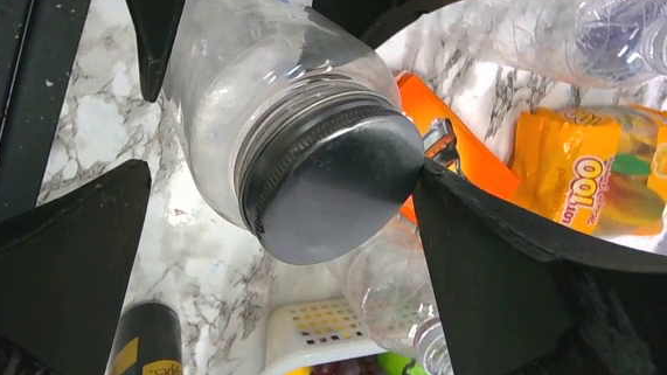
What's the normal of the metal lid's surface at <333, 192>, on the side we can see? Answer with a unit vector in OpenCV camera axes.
[0.44, 0.59, -0.68]
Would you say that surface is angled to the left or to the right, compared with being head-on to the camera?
To the right.
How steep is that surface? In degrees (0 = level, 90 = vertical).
15°.
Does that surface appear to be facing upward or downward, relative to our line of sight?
Downward.
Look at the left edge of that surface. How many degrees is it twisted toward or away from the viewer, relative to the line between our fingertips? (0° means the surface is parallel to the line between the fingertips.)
22° toward the viewer.
